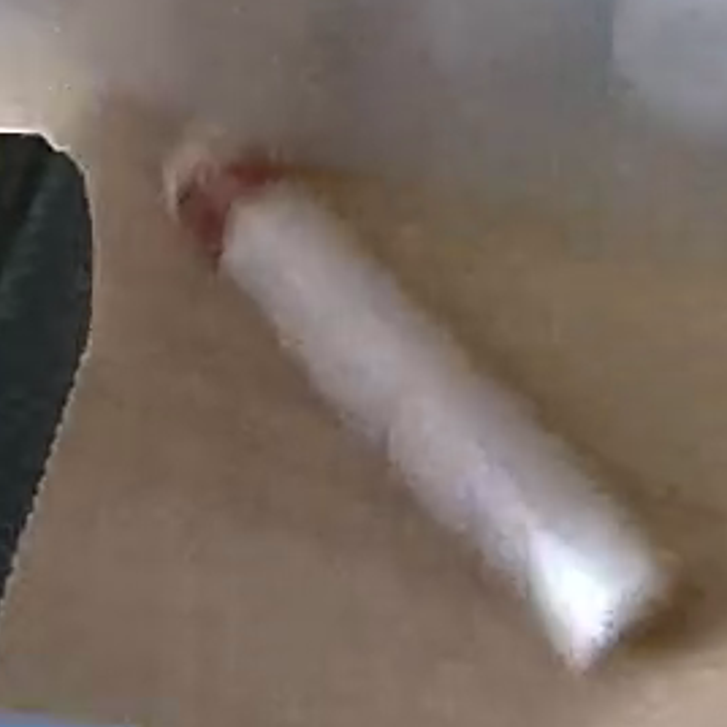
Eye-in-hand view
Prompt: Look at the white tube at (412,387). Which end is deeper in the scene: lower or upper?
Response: the upper end

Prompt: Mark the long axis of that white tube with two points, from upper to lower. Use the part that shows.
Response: (191,138) and (640,626)

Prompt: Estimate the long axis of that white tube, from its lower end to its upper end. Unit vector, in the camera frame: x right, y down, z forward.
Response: [-0.58, -0.67, 0.47]

